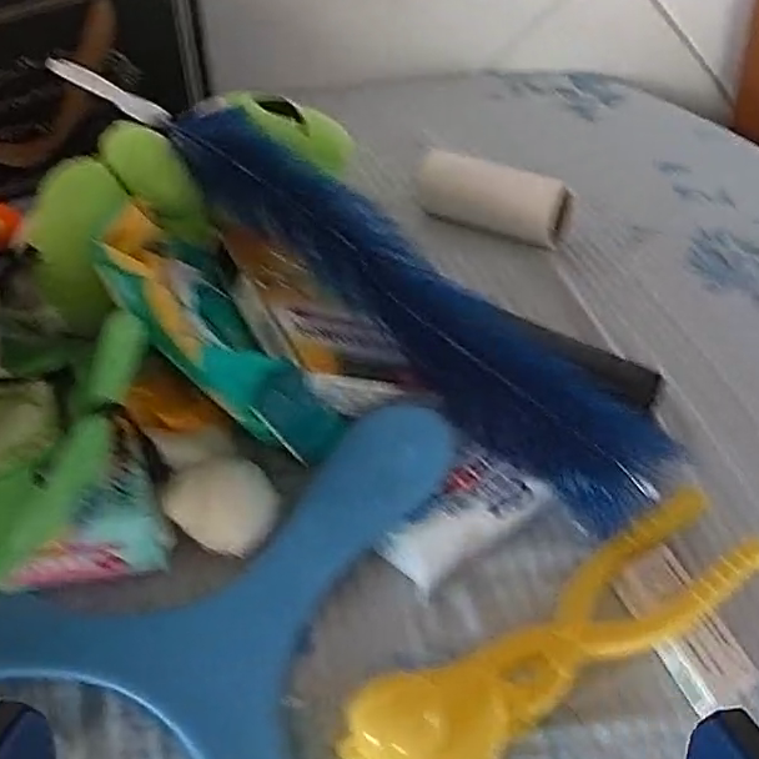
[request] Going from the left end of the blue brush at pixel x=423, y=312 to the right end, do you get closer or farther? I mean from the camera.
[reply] Closer.
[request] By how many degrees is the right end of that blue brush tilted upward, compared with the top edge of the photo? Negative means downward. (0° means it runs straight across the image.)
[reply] -40
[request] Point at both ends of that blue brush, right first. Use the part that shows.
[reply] x=659, y=521 and x=175, y=119
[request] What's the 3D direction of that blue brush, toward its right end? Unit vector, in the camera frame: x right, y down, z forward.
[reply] x=0.72, y=0.64, z=-0.27
